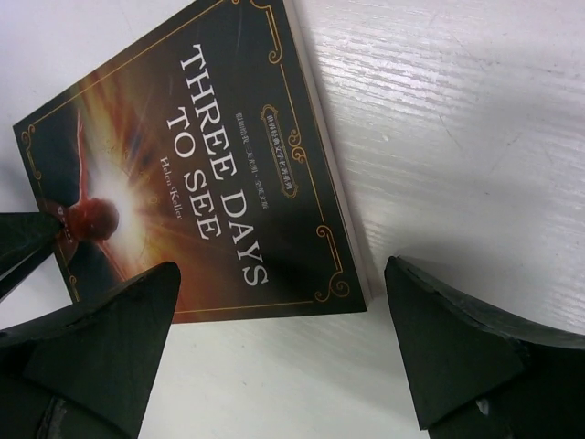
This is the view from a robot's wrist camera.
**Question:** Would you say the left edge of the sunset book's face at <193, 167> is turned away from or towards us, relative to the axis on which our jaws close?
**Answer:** Away from us.

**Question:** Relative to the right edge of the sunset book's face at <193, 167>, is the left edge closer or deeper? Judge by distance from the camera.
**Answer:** Deeper.

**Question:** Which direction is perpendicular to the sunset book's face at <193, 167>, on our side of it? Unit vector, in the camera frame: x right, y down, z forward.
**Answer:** x=-0.46, y=0.23, z=-0.86

